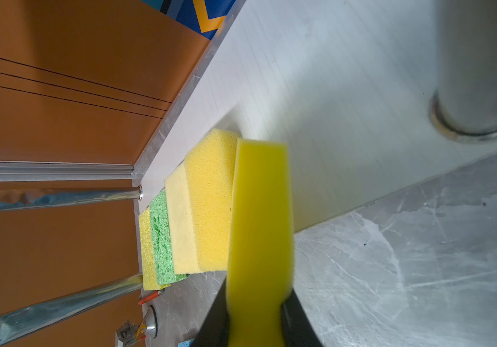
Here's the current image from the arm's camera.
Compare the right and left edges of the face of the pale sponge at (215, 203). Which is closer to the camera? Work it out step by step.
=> Normal (right, down, forward): [-0.74, 0.01, -0.67]
Result: right
